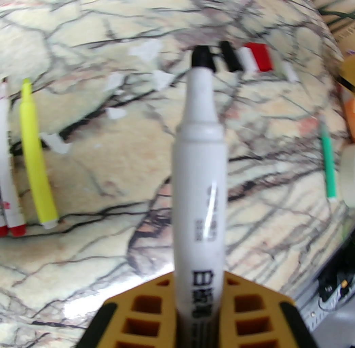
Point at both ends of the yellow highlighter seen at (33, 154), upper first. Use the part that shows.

(27, 78) and (52, 227)

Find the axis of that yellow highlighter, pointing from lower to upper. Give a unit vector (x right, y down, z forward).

[-0.28, -0.96, -0.03]

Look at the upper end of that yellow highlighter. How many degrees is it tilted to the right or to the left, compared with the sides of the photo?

10° left

